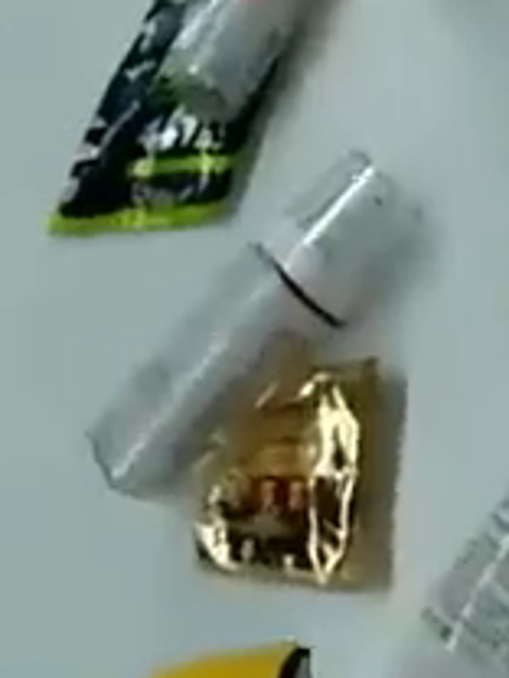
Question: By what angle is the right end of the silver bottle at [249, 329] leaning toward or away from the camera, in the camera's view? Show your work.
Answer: Ends: right [405, 189]; left [101, 476]
Axis, left to right (right, down, forward): x=0.73, y=-0.68, z=-0.09
Result: toward by 5°

